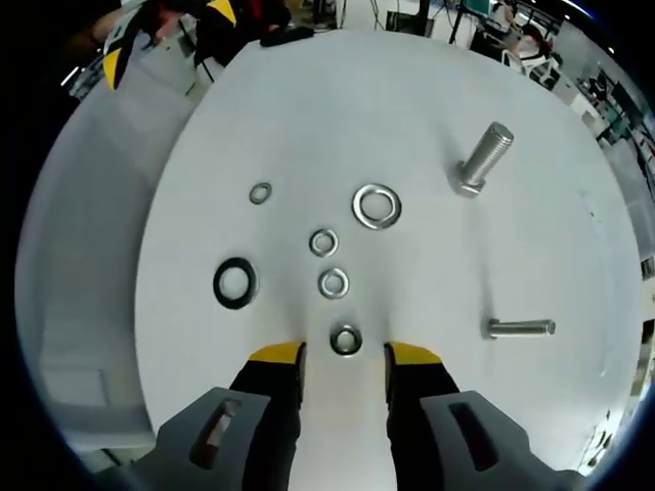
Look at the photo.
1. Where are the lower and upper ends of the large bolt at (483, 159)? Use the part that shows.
(461, 192) and (503, 125)
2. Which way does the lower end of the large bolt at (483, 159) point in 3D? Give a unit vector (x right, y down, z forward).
x=0.10, y=0.37, z=0.93
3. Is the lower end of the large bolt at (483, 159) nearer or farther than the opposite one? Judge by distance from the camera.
Farther
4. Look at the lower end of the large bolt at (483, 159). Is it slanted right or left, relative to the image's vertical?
Left
